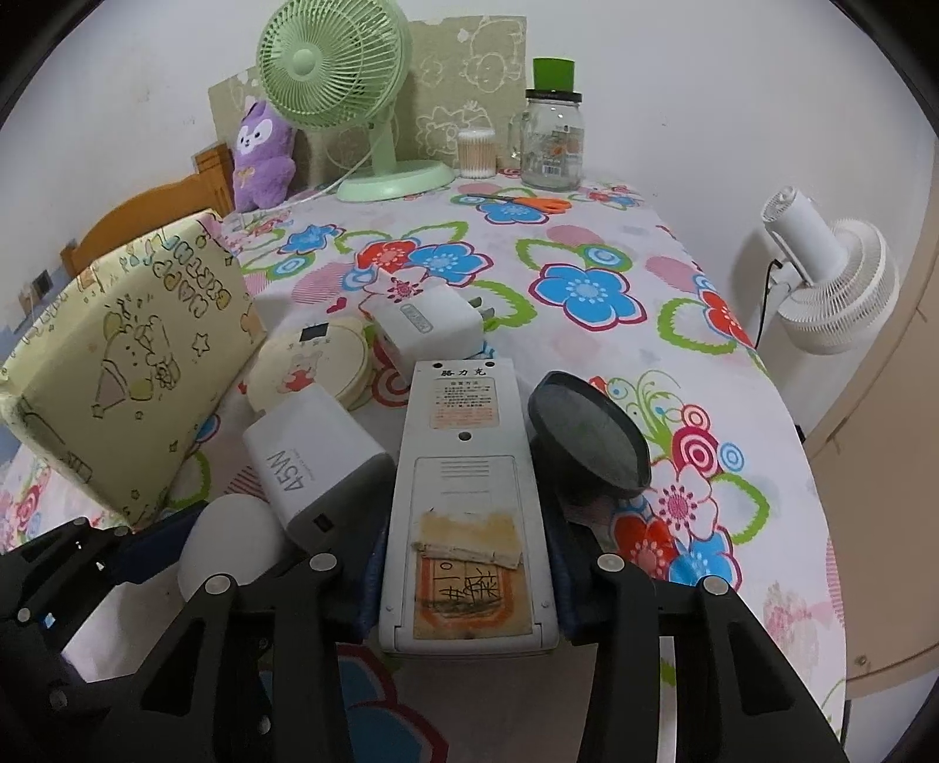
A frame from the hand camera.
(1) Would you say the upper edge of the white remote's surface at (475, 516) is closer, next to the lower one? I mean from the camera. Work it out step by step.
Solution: Normal (right, down, forward): (-0.04, -0.81, -0.59)
Result: no
